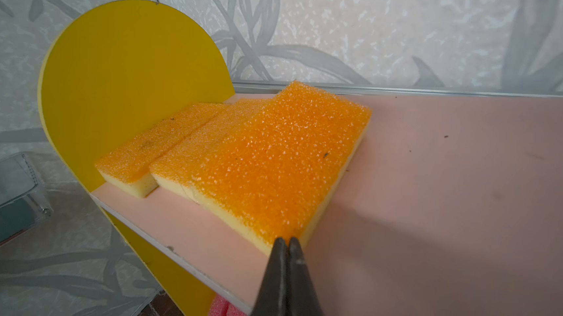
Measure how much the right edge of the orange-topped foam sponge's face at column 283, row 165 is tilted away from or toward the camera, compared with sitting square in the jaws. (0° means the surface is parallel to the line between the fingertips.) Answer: Toward by 4°
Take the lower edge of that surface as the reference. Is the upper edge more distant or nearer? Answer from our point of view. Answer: More distant
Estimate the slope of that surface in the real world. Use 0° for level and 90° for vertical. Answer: 16°
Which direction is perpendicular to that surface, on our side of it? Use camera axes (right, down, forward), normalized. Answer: (-0.07, -0.65, -0.75)
